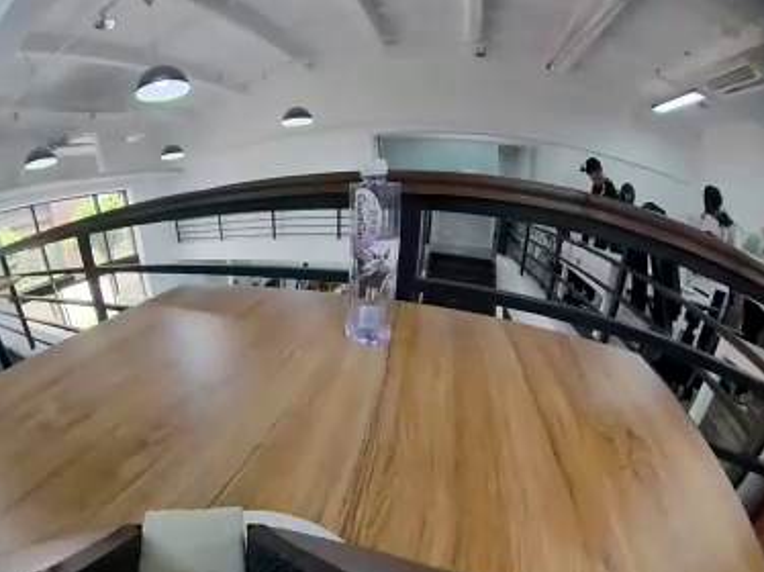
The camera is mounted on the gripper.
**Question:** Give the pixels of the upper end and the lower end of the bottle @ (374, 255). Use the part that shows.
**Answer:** (375, 160) and (366, 344)

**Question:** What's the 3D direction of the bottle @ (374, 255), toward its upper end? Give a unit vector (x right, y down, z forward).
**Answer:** (0.08, -0.95, -0.30)

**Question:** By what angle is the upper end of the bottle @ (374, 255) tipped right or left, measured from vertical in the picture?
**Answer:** 3 degrees right

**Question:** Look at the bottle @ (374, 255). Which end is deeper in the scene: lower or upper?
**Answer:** lower

